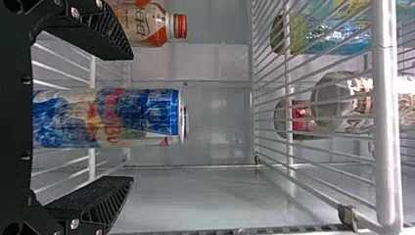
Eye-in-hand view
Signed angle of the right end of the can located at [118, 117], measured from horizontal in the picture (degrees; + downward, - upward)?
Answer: -3
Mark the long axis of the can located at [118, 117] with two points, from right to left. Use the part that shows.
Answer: [185, 114] and [32, 121]
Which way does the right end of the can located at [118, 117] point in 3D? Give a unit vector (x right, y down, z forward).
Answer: x=1.00, y=-0.05, z=0.05
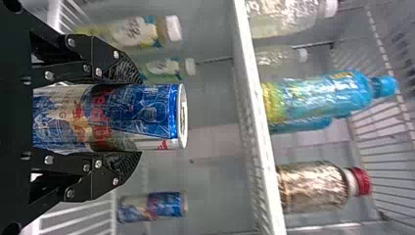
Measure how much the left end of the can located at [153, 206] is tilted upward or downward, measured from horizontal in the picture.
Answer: 8° down
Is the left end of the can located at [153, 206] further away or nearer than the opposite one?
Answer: Further away
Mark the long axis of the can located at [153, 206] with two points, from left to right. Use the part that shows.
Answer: [116, 212] and [187, 202]
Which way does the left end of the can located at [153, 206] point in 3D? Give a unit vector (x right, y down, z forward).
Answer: x=-0.98, y=0.18, z=0.10
